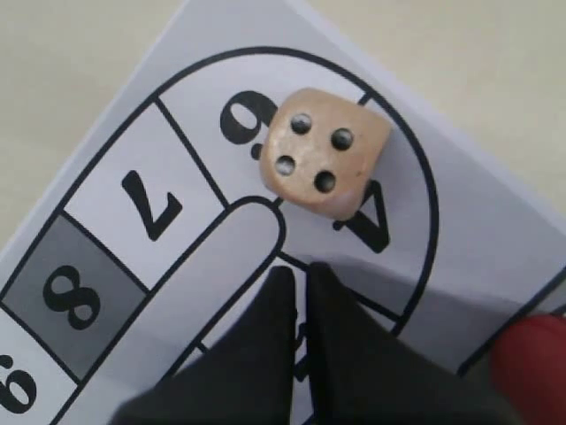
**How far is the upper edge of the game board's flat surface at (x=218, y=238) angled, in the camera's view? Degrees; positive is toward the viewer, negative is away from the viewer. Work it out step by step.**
Normal (right, down, forward): x=-0.22, y=0.08, z=-0.97
Result: 9

